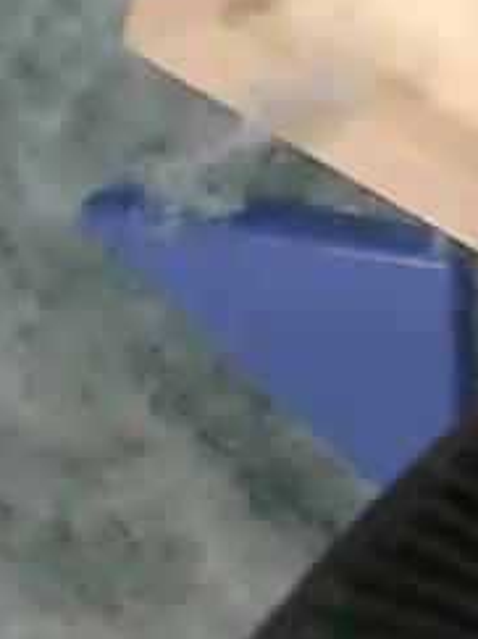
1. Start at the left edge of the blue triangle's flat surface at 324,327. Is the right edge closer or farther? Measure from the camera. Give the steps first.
Normal (right, down, forward): x=-0.36, y=0.60, z=-0.71
Result: Closer.
